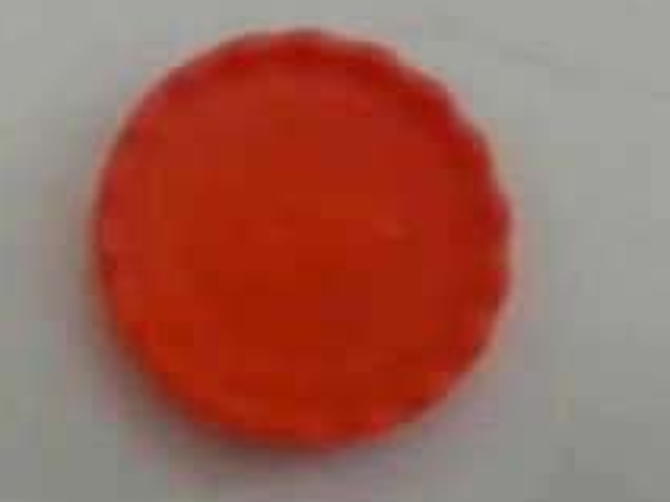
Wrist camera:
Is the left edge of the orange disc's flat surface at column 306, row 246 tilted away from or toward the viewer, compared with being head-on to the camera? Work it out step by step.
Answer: Normal (right, down, forward): x=0.20, y=-0.17, z=-0.96
Result: toward
